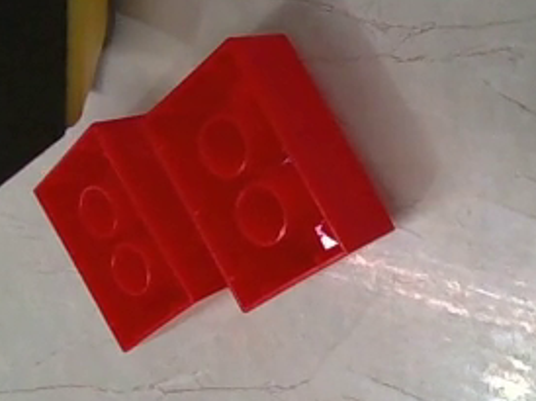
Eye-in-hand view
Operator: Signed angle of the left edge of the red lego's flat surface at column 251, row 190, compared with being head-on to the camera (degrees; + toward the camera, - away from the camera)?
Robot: -37
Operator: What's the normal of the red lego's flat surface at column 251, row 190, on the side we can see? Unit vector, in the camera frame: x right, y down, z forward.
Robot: (-0.57, 0.20, -0.79)
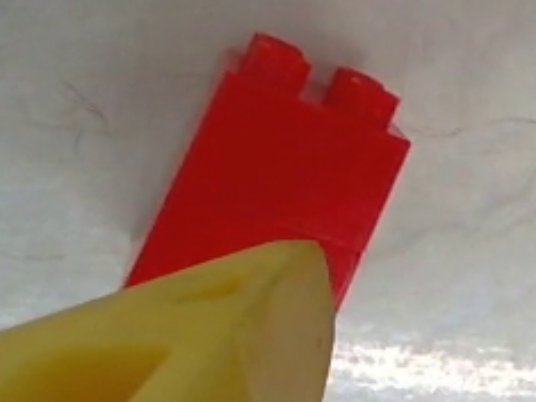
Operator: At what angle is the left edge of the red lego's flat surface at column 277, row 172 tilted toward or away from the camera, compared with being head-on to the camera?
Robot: 4° toward the camera
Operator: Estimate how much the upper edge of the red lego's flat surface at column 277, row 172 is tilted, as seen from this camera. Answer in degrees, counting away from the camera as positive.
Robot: -11
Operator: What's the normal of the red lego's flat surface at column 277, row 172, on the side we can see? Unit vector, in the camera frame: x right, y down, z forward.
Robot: (0.06, 0.23, -0.97)
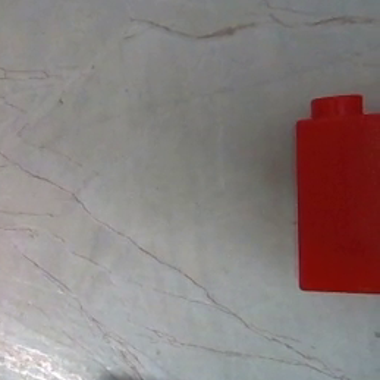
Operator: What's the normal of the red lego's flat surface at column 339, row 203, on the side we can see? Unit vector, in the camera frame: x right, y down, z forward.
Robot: (-0.11, 0.05, -0.99)
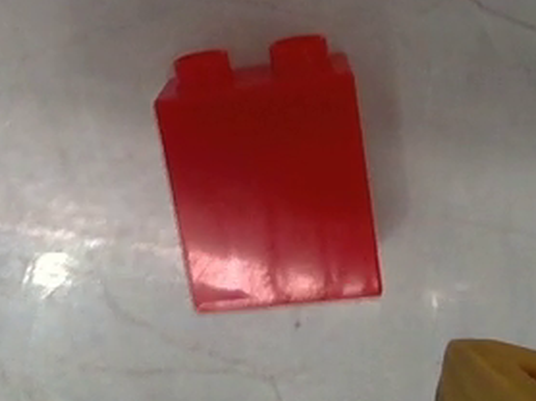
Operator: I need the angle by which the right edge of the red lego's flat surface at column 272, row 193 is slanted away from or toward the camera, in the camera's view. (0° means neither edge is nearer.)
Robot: 2° toward the camera
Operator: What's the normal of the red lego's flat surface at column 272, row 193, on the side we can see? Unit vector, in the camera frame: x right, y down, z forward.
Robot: (-0.04, 0.37, -0.93)
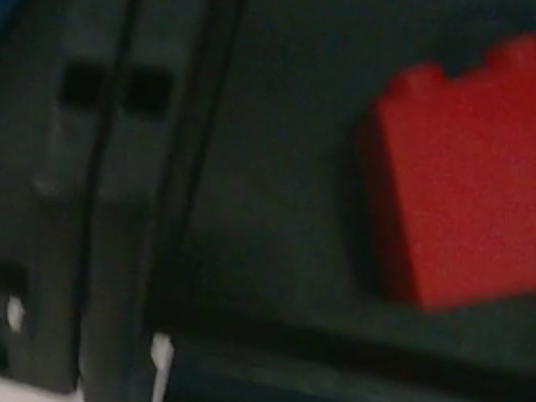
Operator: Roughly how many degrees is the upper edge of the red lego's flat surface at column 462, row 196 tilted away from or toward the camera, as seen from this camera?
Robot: 5° away from the camera
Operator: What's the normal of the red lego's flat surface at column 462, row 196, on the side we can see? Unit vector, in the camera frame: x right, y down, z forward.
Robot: (0.04, -0.08, -1.00)
